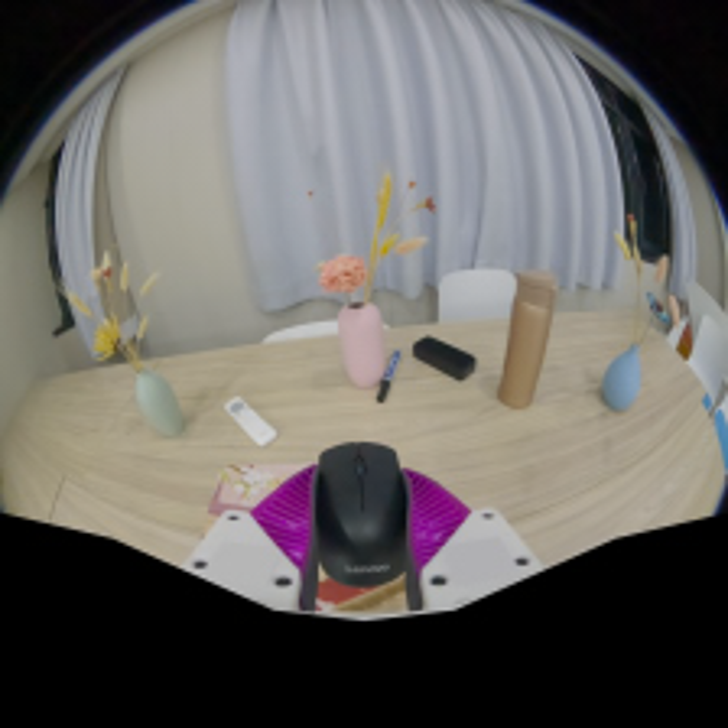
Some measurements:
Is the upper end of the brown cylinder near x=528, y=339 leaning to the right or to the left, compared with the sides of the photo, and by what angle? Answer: 10° right.
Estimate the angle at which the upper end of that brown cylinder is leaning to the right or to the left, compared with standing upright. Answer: 2° left.
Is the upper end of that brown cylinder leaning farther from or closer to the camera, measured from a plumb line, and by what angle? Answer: 1° farther.
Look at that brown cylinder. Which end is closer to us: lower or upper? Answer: Upper.
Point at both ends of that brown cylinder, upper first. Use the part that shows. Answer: x=537, y=269 and x=513, y=407
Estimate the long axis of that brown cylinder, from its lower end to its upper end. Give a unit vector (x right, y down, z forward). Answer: x=-0.12, y=-0.84, z=-0.54
